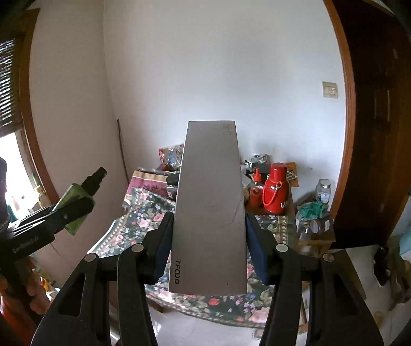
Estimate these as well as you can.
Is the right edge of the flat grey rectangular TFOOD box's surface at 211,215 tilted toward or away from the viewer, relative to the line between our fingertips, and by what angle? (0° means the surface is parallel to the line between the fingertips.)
Toward the viewer by 3 degrees.

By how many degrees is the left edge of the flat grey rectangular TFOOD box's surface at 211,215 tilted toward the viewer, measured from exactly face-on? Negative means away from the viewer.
-2

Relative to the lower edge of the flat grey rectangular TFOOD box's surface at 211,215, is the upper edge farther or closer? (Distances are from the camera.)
Farther.

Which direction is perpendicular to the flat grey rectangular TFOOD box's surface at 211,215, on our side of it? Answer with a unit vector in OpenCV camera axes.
(-0.06, -0.56, -0.83)

